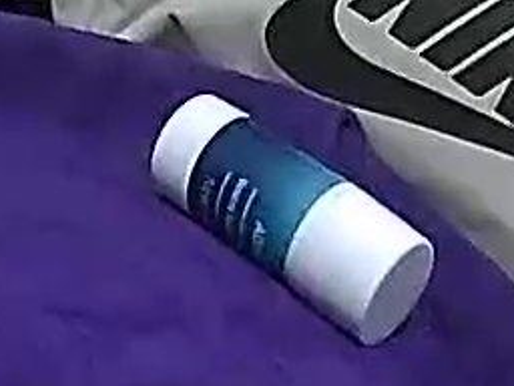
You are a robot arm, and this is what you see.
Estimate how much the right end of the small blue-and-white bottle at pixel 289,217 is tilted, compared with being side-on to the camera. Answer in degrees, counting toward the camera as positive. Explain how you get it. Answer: Ends: right 413,311; left 159,130
Axis, left to right (right, down, forward): (0.76, 0.49, -0.42)
Result: 23
